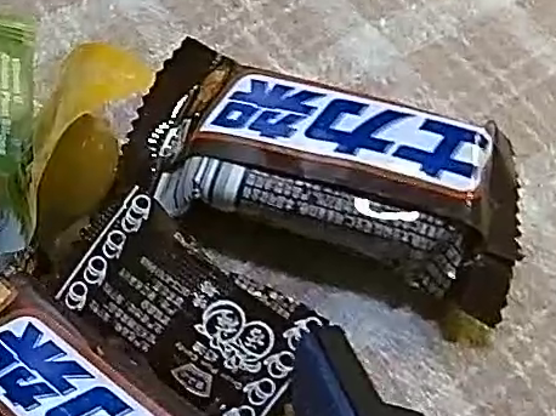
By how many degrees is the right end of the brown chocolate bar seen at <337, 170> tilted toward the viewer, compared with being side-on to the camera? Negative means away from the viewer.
6
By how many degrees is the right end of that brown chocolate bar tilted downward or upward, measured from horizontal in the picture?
19 degrees down
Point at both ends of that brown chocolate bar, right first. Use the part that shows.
<531, 239> and <140, 102>
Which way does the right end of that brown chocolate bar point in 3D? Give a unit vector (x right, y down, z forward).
(0.93, 0.34, -0.16)
